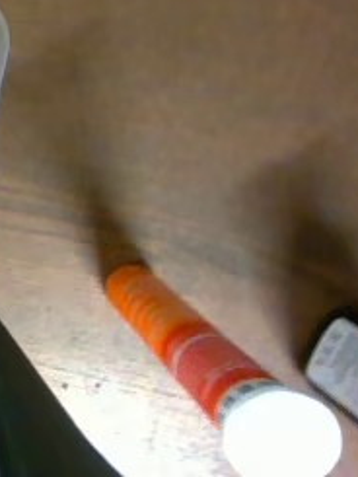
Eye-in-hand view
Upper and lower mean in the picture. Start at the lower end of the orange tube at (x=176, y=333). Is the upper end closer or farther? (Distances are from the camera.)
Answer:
farther
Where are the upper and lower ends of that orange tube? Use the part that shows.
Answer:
(x=115, y=270) and (x=244, y=404)
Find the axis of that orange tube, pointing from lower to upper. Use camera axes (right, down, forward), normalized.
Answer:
(-0.35, -0.25, 0.90)
